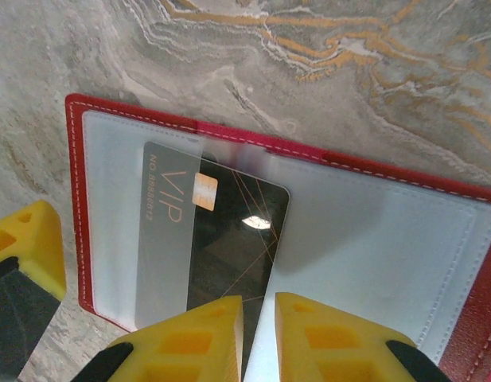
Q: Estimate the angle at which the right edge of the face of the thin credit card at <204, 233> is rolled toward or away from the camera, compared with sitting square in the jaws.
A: 24 deg toward.
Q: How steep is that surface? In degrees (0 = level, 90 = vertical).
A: 1 deg.
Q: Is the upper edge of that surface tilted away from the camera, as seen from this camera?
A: Nope.
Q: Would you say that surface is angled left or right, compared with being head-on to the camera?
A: Left.
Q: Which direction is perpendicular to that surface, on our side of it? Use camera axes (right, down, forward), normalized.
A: x=-0.44, y=0.25, z=-0.86
